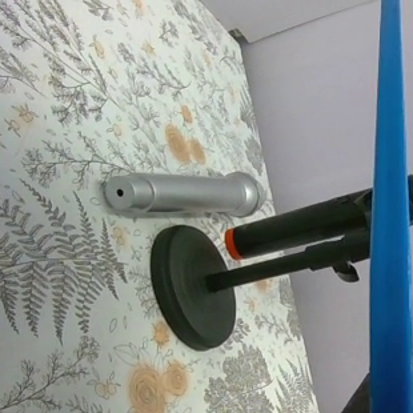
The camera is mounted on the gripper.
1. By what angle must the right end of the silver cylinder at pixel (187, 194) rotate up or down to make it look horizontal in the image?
Turn it up by 1°
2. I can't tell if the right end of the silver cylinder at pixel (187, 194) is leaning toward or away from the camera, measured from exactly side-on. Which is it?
Away from the camera
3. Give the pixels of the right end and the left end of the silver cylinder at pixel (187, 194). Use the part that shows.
(262, 196) and (105, 192)
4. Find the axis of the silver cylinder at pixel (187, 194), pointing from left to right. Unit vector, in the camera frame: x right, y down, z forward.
[0.49, -0.02, 0.87]
